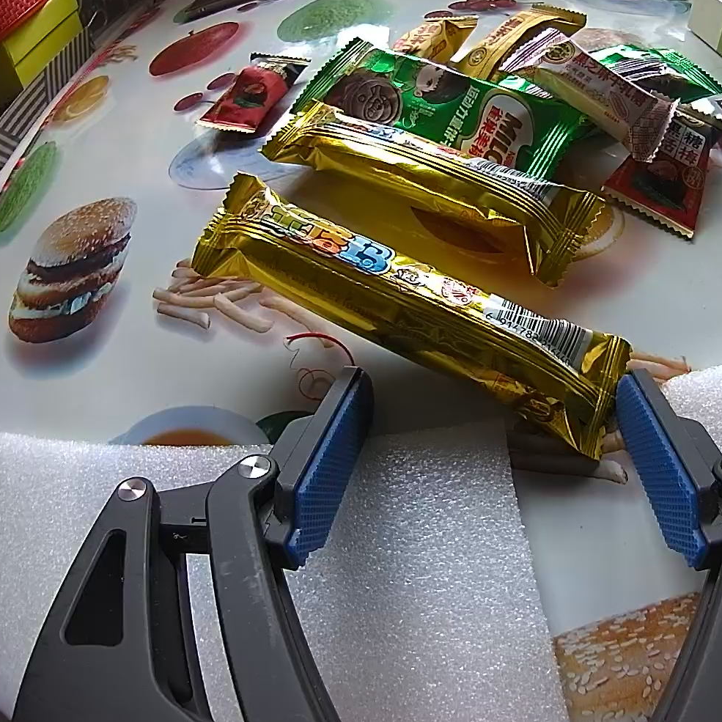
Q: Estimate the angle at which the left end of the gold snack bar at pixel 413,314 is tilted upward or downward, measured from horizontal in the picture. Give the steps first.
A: Ends: left 212,212; right 622,403
Result: 25 deg up.
